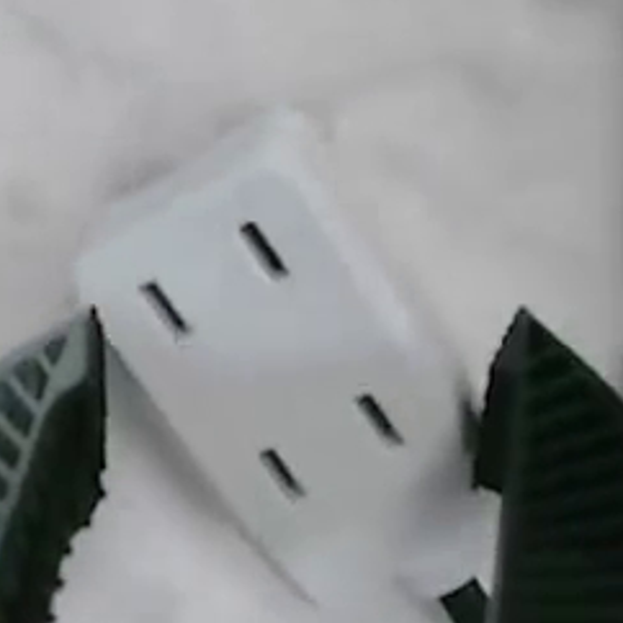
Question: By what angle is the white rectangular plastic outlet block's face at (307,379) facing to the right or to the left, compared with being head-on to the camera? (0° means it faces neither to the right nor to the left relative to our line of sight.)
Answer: 3 deg right

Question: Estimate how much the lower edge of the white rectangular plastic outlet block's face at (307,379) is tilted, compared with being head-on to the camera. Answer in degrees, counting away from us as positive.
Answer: 31

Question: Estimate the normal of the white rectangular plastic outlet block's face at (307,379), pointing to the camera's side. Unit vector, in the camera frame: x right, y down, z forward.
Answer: (0.05, 0.47, -0.88)

